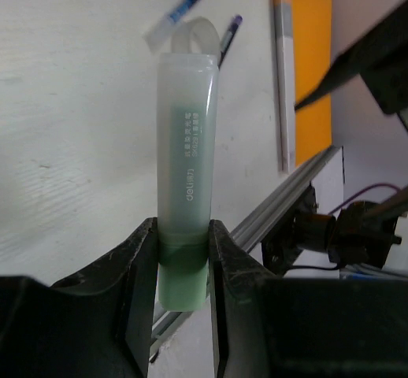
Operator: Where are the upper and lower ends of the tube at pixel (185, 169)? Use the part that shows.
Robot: (187, 16) and (183, 312)
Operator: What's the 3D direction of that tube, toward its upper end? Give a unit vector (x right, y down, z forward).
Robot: (0.03, -0.94, -0.34)
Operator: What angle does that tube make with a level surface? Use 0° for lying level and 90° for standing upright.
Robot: 9 degrees
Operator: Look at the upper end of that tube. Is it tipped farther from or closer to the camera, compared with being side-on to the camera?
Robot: Closer
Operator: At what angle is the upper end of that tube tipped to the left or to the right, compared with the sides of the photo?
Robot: Right by 1 degree
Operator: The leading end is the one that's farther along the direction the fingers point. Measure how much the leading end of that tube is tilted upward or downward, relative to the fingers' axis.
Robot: Up by 60 degrees
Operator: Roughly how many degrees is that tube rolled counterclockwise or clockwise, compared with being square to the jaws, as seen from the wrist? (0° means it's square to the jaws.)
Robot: CW by 2 degrees
